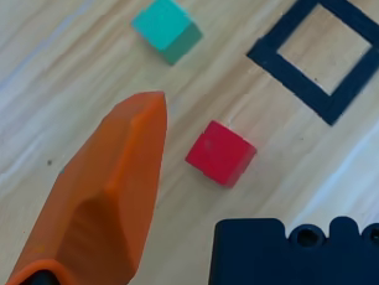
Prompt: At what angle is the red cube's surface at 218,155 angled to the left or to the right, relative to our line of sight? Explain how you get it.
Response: Normal (right, down, forward): x=-0.21, y=-0.16, z=-0.97
Result: left by 9°

